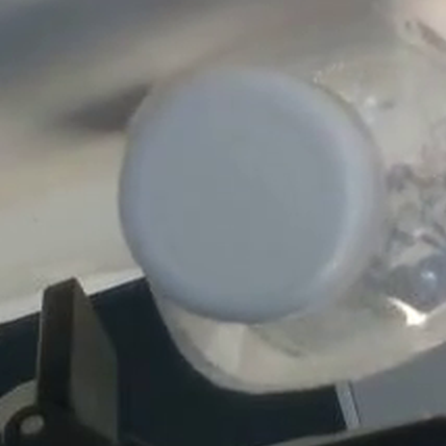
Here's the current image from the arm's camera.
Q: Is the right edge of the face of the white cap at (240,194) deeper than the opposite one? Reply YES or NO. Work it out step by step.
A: Normal (right, down, forward): [-0.21, 0.03, -0.98]
Result: NO
